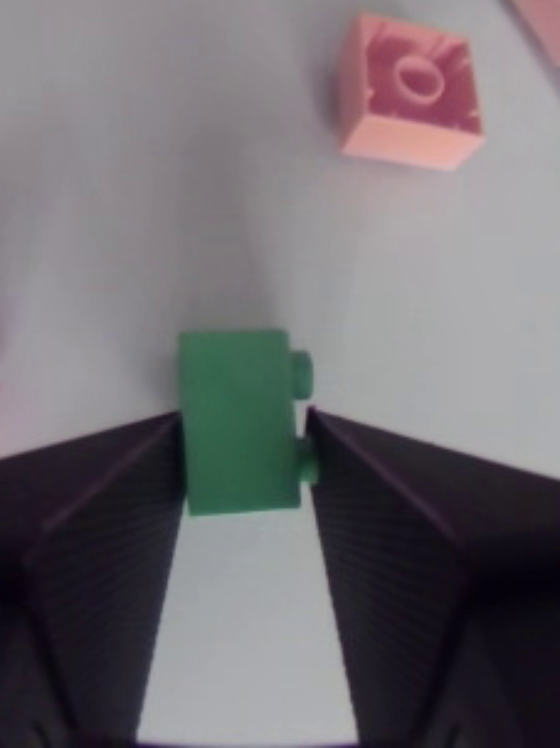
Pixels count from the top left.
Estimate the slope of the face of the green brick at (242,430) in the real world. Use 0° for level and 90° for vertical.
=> 11°.
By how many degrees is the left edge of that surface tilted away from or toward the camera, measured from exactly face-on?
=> 1° toward the camera.
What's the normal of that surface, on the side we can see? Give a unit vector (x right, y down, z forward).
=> (0.09, -0.24, -0.97)
